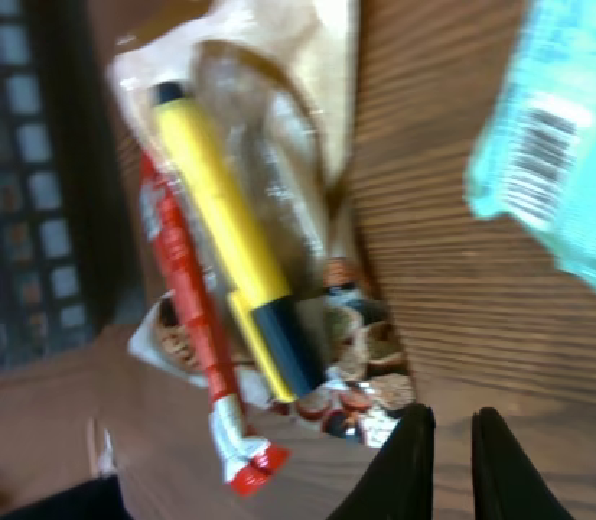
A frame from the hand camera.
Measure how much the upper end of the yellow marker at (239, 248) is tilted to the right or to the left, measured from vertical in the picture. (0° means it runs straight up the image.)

23 deg left

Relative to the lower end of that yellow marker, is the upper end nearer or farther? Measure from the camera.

Farther

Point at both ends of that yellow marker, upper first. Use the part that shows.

(168, 83) and (303, 395)

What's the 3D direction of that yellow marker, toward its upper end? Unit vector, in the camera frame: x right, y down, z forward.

(-0.38, -0.91, 0.14)

